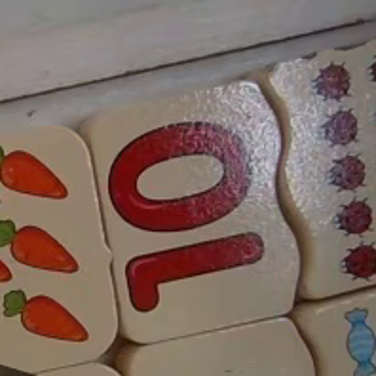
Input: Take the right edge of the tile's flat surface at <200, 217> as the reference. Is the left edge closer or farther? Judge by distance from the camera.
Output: Closer
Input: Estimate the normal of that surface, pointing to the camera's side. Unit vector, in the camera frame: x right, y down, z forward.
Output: [0.47, -0.08, -0.88]
